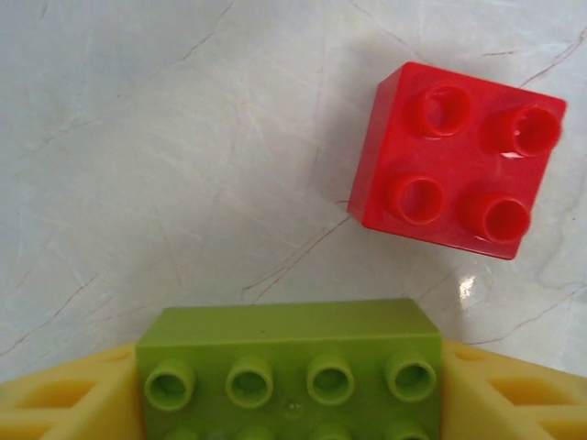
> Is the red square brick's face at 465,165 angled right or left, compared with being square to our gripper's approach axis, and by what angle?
0°
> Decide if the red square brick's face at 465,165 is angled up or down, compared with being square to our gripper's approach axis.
Up
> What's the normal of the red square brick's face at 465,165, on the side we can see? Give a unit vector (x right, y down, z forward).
(0.01, 0.17, -0.99)
